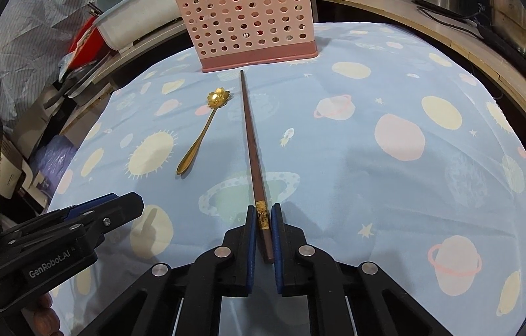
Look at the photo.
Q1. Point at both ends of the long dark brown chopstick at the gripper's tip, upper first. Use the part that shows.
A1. x=241, y=70 and x=270, y=263

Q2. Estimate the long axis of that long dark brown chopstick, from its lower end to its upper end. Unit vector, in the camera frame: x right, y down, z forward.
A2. x=-0.14, y=-0.77, z=0.63

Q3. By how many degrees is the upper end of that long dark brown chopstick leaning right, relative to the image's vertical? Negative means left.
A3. -8

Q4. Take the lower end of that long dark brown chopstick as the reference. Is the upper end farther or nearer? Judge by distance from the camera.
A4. Farther.

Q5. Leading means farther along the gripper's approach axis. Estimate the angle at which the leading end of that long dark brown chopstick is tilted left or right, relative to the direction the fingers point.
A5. Left by 10°.

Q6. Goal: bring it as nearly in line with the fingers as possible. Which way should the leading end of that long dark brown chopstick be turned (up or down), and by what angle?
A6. Turn it down by 34°.

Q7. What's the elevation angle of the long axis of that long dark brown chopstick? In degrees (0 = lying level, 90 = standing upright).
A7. 1°.

